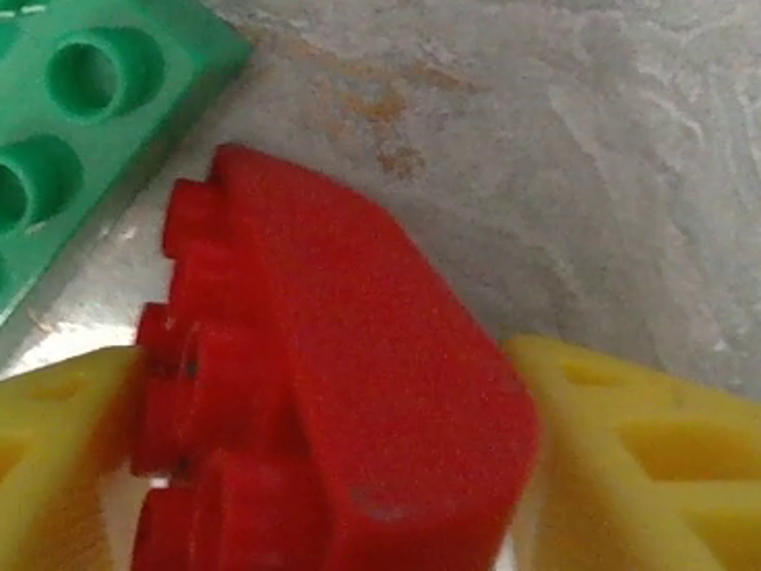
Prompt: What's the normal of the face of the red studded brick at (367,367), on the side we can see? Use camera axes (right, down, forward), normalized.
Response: x=0.26, y=-0.81, z=-0.53

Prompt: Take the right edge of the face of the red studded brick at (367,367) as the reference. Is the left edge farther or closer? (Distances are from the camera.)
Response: Closer

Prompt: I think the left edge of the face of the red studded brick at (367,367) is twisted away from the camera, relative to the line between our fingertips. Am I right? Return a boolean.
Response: False

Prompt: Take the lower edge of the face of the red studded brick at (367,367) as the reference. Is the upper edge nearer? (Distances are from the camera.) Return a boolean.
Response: False

